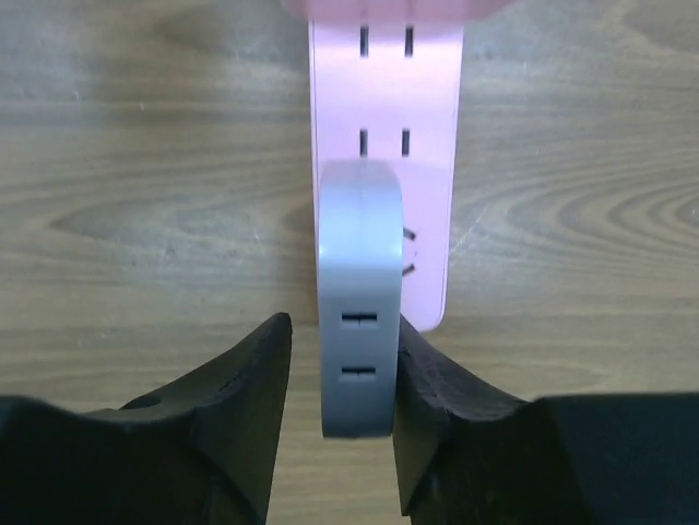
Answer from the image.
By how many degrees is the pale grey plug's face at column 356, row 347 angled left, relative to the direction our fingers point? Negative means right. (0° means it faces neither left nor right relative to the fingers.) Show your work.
Normal (right, down, forward): [0.04, 0.37, -0.93]
Fingers: [0.00, -0.76, 0.65]
Result: -3
